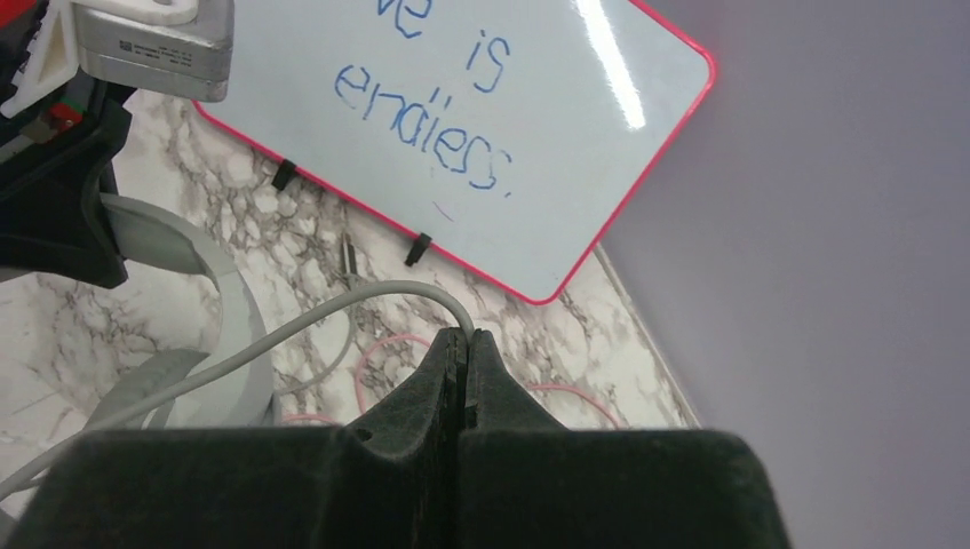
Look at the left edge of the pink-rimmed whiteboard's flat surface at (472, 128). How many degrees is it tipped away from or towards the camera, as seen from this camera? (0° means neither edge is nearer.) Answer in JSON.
{"direction": "away", "degrees": 2}
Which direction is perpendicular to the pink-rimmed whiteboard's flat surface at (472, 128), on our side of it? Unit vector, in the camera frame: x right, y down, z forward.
(-0.01, 0.38, -0.93)
